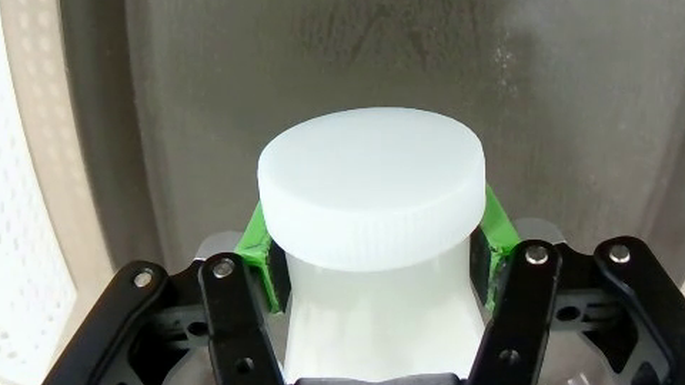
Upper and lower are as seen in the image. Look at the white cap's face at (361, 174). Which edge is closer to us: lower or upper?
the lower edge

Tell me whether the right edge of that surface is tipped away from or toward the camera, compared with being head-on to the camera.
toward the camera

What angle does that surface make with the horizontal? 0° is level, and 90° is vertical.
86°

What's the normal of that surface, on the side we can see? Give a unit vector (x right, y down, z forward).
x=-0.11, y=-0.77, z=-0.62

